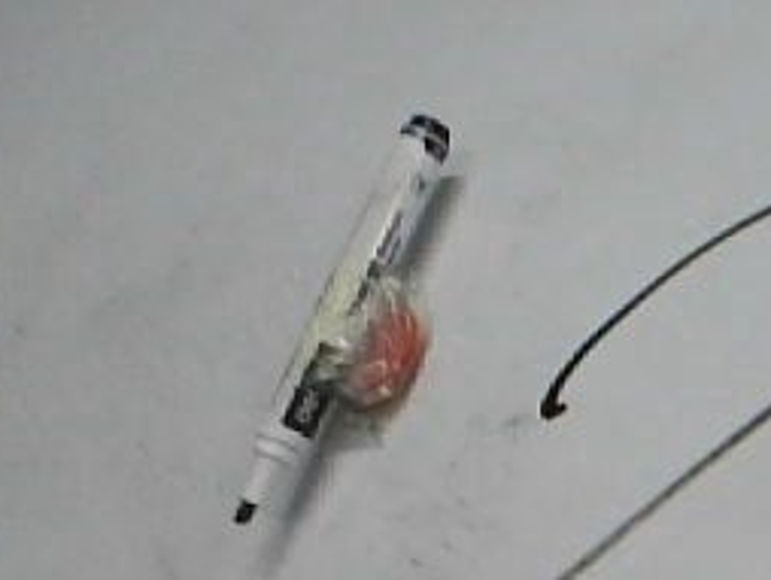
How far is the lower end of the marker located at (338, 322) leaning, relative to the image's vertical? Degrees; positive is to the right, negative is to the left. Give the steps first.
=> Ends: lower (241, 523); upper (435, 119)
Result: -26
